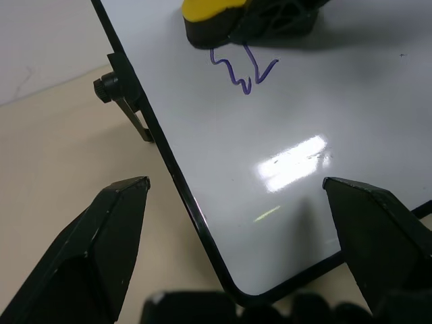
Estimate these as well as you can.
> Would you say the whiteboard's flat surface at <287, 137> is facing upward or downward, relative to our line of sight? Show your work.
Normal (right, down, forward): (-0.04, -0.31, -0.95)
Result: up
